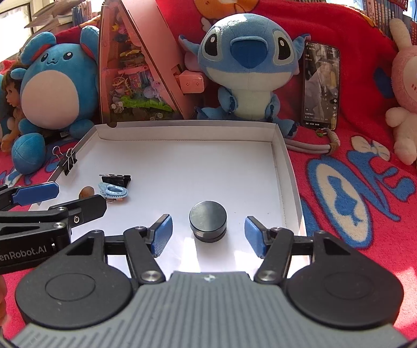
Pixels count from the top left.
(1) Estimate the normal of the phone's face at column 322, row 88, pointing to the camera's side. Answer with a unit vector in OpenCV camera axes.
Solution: [-0.14, 0.38, -0.91]
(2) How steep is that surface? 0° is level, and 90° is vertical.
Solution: 67 deg
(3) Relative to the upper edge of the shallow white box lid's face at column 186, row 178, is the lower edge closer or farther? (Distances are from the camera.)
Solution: closer
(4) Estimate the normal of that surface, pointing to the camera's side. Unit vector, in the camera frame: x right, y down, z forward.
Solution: [-0.05, -0.69, -0.72]
